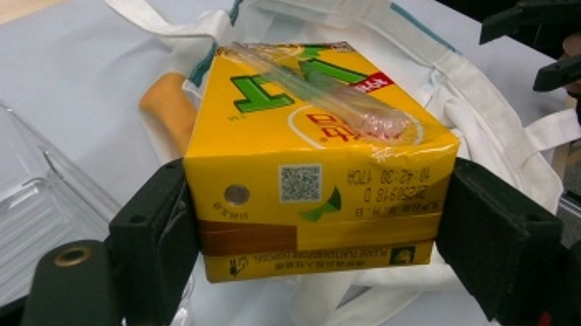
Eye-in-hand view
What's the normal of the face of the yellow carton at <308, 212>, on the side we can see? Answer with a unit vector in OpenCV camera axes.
(0.07, 0.43, -0.90)
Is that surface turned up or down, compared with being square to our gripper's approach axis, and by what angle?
Down by 6°
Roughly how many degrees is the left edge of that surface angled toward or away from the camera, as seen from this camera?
Toward by 8°
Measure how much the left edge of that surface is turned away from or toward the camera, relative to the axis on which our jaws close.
Toward by 3°
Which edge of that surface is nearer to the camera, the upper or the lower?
Upper
